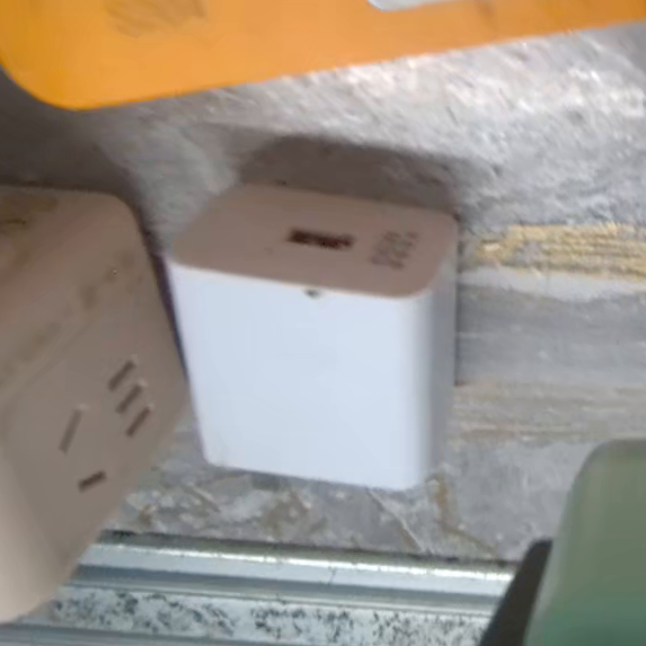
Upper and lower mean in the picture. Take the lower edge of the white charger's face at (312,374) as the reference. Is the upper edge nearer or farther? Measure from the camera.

Nearer.

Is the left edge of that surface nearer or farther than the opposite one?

Farther.

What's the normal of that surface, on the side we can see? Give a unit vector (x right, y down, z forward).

[-0.38, 0.60, -0.71]

